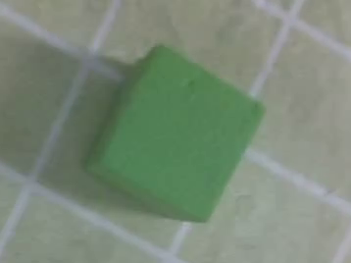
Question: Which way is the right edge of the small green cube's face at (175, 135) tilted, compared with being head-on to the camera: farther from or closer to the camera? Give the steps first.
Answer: Normal (right, down, forward): [0.23, -0.11, -0.97]
Result: Farther

